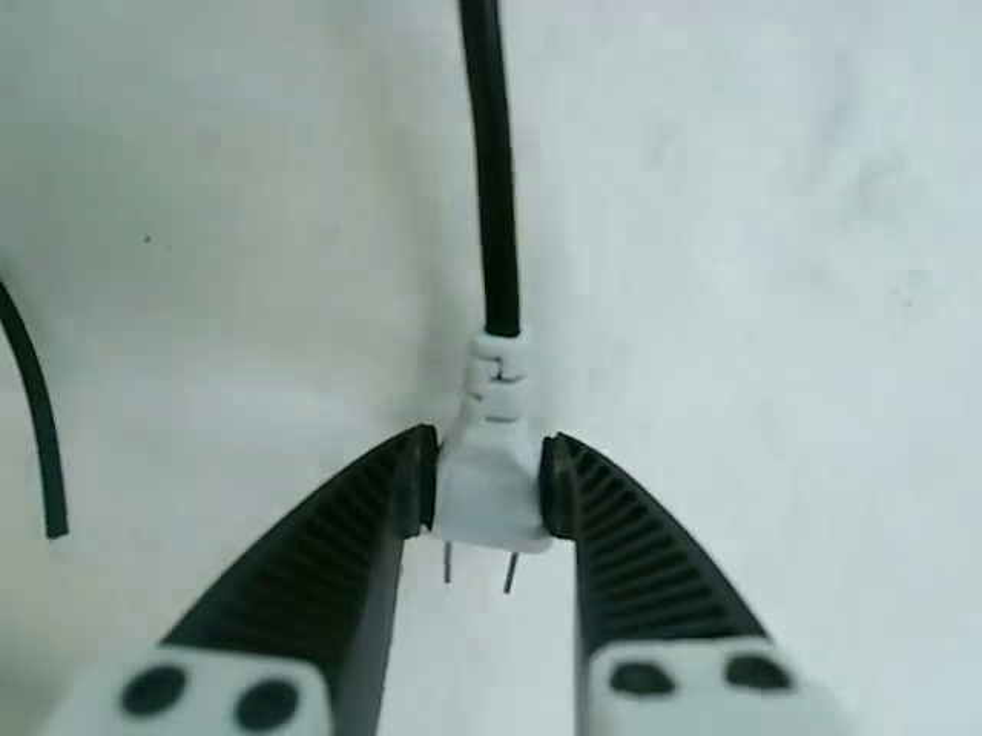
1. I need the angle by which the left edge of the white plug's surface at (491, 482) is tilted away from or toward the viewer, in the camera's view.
8° away from the viewer.
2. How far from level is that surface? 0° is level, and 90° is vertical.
9°.
